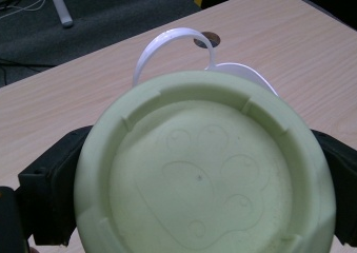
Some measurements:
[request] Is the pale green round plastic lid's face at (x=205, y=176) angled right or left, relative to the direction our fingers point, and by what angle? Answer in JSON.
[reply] {"direction": "left", "degrees": 1}
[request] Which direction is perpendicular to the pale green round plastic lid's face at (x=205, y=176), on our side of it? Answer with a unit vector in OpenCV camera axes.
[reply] x=0.00, y=-0.30, z=-0.95
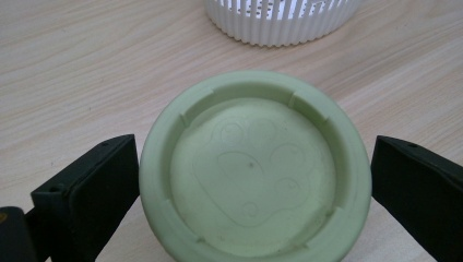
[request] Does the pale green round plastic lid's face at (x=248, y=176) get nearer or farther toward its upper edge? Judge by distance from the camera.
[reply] Farther
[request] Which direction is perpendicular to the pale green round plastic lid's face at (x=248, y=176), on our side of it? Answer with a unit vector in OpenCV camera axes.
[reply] x=-0.04, y=-0.44, z=-0.90
